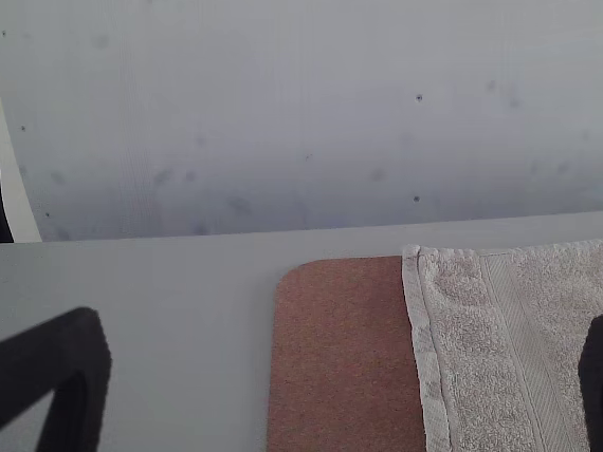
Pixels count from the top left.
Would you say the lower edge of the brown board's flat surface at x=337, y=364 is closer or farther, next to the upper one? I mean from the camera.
Closer
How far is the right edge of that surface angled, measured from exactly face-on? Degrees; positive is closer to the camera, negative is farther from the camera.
3
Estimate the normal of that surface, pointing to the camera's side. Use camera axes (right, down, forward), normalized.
(-0.07, -0.82, -0.56)
